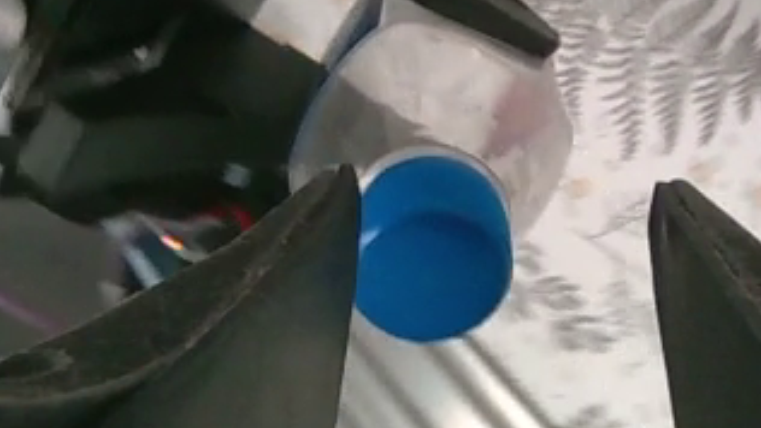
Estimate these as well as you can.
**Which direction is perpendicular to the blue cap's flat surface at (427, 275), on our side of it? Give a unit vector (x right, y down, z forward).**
(-0.10, 0.35, -0.93)

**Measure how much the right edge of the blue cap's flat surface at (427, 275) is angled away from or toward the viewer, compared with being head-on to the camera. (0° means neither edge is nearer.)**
toward by 3 degrees

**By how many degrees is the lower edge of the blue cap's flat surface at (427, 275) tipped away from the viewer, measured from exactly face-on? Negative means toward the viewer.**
24

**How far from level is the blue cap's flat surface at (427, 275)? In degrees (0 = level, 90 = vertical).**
44 degrees

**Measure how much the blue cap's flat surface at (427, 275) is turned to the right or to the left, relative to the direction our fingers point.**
right by 3 degrees

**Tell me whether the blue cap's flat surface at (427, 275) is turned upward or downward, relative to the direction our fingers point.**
up

